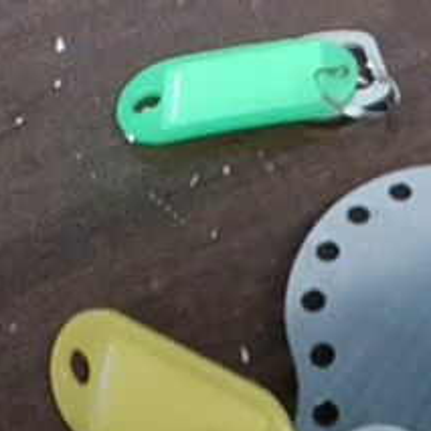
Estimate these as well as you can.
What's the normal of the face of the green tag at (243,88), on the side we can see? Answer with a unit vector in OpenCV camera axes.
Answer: [-0.19, -0.51, -0.84]
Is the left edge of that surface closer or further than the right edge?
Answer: further
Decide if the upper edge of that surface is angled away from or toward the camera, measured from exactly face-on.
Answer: away
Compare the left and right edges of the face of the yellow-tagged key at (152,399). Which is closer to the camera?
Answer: right
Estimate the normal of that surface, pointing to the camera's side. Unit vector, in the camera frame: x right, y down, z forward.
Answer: [-0.51, -0.12, -0.85]
